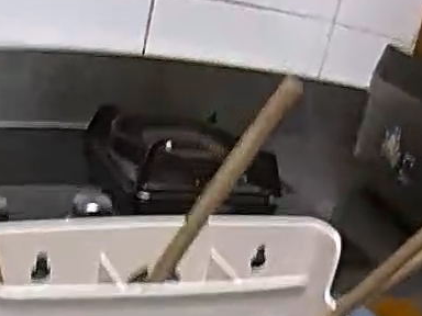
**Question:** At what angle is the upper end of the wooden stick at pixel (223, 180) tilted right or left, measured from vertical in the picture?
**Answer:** right by 35°

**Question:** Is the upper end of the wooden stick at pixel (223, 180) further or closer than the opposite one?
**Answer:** closer

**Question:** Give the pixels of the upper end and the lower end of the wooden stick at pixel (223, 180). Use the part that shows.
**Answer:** (296, 79) and (152, 284)

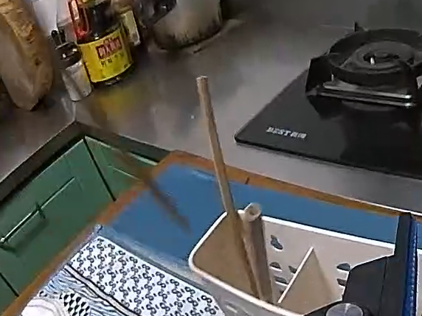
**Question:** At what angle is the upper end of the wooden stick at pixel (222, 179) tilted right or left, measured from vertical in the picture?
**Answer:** left by 12°

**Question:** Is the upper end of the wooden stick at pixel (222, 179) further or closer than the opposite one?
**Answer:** closer

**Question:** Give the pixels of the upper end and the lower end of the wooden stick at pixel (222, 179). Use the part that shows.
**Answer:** (203, 75) and (248, 281)

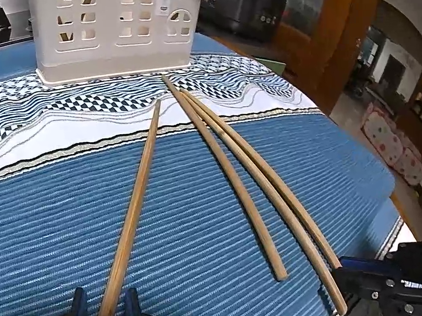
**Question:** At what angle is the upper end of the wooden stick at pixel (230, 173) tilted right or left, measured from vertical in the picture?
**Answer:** left by 31°

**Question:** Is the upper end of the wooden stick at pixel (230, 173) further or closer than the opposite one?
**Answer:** further

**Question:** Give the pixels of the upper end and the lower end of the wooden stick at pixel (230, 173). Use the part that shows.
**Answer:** (162, 75) and (282, 280)

